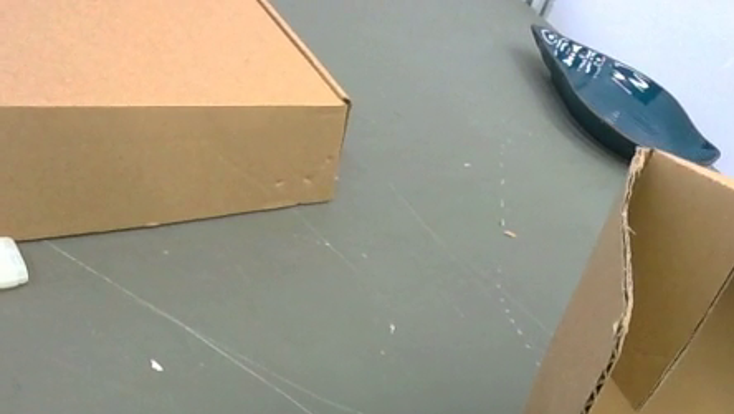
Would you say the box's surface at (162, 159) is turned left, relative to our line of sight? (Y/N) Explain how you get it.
Normal (right, down, forward): [0.53, 0.54, -0.65]
Result: N

